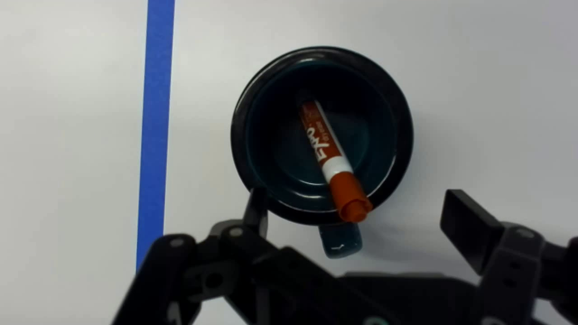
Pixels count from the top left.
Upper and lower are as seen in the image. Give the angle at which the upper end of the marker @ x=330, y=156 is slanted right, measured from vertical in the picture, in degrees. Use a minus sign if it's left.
-25
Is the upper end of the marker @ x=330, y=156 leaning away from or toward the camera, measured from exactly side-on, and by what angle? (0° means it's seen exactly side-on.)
46 deg away from the camera
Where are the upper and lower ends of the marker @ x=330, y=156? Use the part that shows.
x=300, y=92 and x=360, y=221
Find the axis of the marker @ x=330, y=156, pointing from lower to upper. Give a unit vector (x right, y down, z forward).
x=-0.22, y=-0.67, z=0.71
